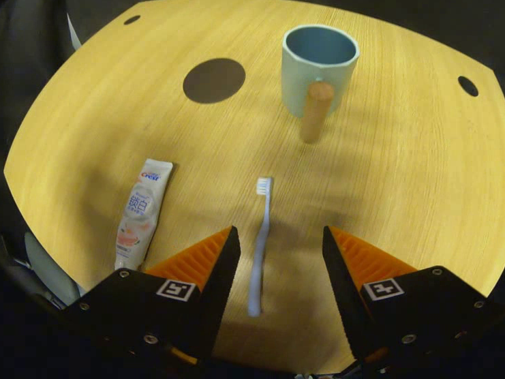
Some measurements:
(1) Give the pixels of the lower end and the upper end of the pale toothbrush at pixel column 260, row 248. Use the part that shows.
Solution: column 251, row 317 and column 270, row 177
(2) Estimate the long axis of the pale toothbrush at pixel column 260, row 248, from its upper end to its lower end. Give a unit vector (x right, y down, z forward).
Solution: x=-0.14, y=0.97, z=-0.20
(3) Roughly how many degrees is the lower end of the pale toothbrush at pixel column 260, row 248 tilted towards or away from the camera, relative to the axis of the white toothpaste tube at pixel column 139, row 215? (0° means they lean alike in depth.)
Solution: 1 deg away.
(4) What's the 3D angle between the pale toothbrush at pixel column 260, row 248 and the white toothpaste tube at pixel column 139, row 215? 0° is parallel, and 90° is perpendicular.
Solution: 4 deg.
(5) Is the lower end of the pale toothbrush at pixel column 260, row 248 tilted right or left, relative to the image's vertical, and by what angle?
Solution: 8 deg left.
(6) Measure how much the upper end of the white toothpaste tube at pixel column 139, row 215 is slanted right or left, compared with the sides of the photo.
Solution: 16 deg right.
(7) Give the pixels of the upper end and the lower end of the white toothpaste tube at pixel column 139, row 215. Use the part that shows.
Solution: column 160, row 158 and column 127, row 272
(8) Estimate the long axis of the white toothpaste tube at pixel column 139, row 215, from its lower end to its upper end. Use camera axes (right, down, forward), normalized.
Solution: x=0.21, y=-0.95, z=0.21
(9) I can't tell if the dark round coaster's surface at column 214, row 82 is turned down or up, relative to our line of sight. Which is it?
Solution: Up.
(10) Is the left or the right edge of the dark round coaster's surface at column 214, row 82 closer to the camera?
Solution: Right.
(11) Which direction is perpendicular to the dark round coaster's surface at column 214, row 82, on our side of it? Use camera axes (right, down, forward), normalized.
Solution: x=-0.10, y=-0.19, z=-0.98
